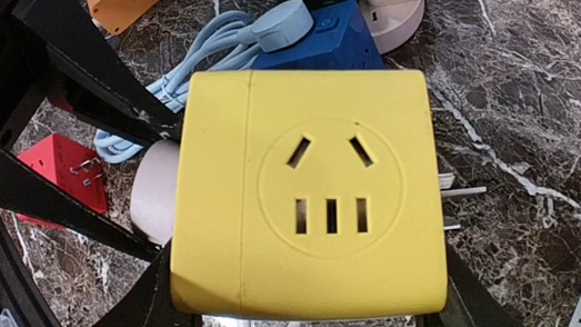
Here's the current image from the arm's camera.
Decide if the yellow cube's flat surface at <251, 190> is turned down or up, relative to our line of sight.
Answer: Up
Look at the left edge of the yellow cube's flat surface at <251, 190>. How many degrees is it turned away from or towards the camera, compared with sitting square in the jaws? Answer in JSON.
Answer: {"direction": "towards", "degrees": 1}
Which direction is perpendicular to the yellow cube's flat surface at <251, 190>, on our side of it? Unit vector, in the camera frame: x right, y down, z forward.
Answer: [-0.06, -0.23, -0.97]
